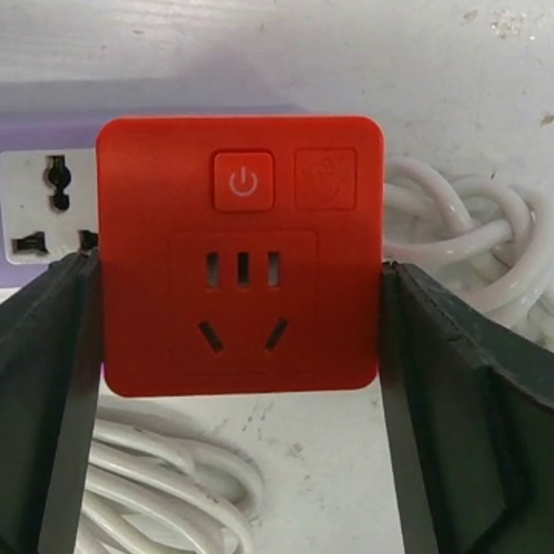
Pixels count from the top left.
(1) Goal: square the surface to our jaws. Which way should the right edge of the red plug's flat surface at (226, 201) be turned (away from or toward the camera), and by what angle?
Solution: Turn it toward the camera by 5 degrees.
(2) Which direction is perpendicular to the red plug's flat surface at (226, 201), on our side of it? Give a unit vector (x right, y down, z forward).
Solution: [0.12, 0.23, -0.97]
